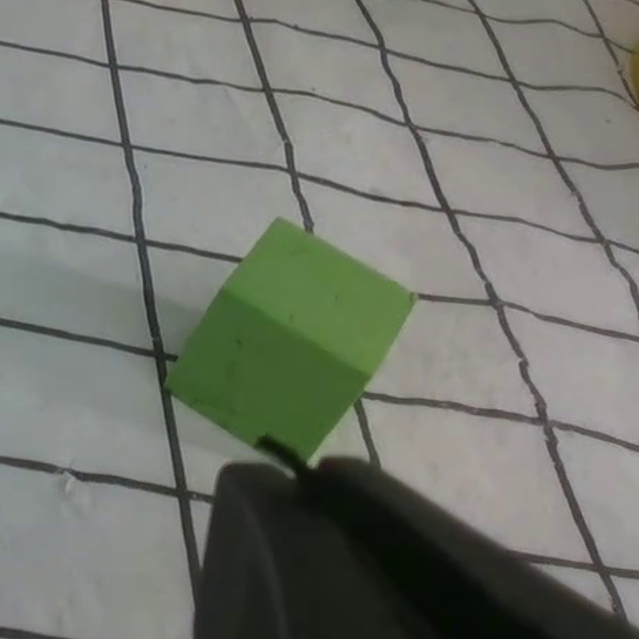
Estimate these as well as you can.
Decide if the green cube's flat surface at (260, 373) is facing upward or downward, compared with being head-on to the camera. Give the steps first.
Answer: Normal (right, down, forward): x=-0.30, y=0.51, z=-0.81
Result: Downward
